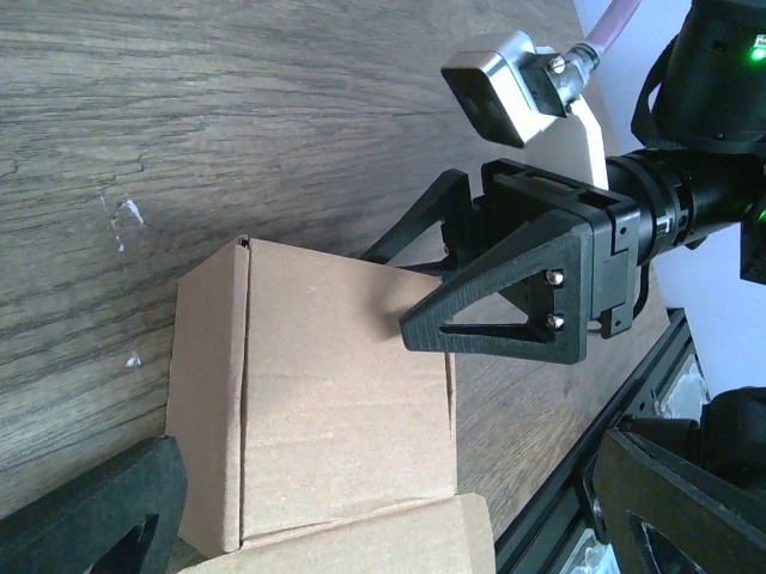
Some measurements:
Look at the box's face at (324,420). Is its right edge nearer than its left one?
Nope
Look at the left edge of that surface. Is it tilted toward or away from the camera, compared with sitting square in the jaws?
Toward
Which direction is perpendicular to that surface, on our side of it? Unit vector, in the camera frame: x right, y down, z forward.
[0.66, -0.22, -0.72]
